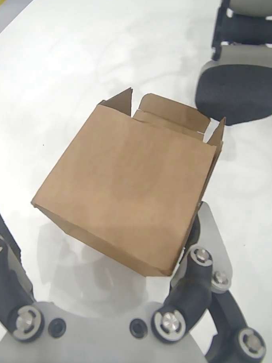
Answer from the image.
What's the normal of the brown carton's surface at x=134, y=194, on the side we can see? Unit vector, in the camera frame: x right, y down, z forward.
(0.10, -0.48, -0.87)
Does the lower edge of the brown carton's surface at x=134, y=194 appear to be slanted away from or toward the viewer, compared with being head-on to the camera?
Toward
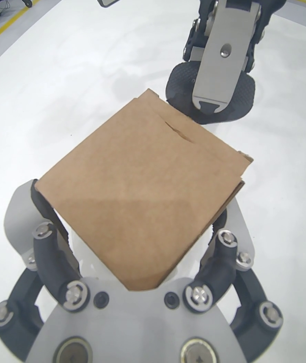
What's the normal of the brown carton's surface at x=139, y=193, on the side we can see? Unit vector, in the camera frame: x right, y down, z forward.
(0.09, -0.37, -0.92)
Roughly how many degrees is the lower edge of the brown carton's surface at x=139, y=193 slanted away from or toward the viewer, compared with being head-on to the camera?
18 degrees toward
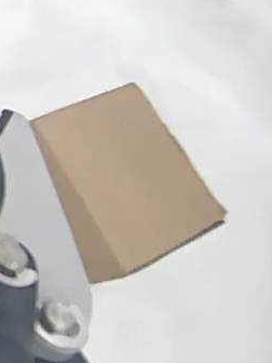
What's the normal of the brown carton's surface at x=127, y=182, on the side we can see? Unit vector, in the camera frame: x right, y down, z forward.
(0.68, -0.35, -0.64)
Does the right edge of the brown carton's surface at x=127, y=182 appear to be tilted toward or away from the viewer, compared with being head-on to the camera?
Away
